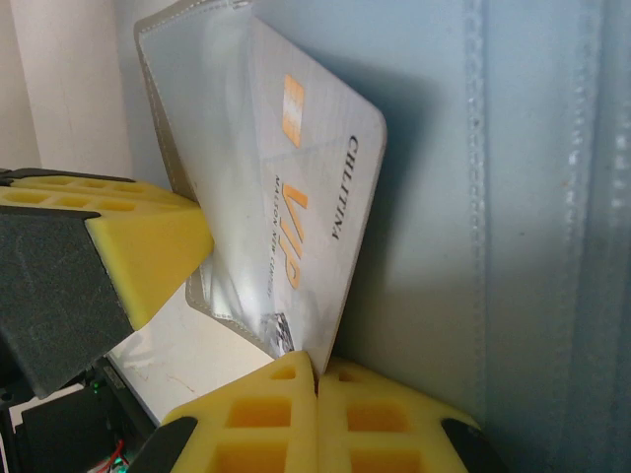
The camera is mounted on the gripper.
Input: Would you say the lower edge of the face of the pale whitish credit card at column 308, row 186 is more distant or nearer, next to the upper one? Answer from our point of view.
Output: more distant
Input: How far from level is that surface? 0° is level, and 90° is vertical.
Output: 8°
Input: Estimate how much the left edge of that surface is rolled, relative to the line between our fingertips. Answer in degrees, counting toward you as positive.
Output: -57
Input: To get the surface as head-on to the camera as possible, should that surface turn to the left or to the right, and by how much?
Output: turn it 59° right
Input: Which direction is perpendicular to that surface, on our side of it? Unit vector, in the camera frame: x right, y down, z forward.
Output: (-0.84, 0.16, -0.51)
